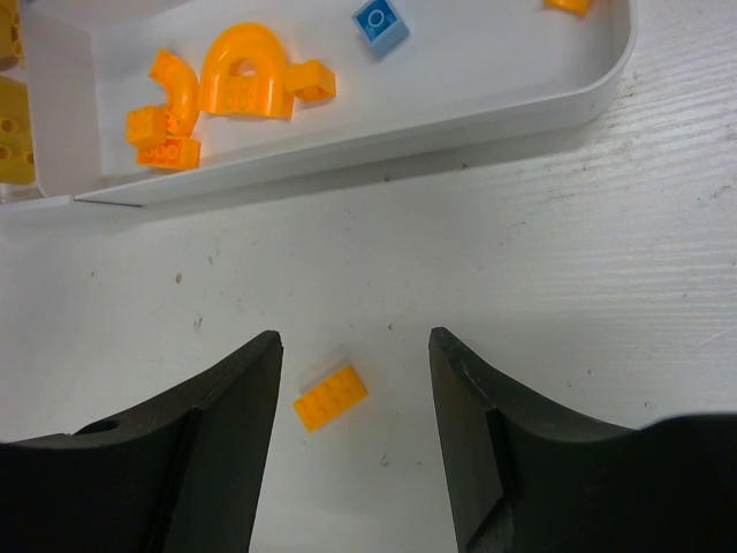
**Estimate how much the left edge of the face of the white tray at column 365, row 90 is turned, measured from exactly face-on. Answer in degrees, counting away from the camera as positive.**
25

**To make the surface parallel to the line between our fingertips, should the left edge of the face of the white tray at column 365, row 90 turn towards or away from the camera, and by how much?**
Turn it 23° towards the camera

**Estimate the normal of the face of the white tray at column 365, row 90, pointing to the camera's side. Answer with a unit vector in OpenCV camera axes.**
x=-0.39, y=0.06, z=-0.92

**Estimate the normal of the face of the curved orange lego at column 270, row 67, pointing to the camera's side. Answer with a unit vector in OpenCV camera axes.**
x=-0.39, y=0.08, z=-0.92

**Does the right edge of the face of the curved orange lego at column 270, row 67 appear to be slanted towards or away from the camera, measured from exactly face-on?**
Towards

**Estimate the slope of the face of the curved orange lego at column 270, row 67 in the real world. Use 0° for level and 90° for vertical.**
1°

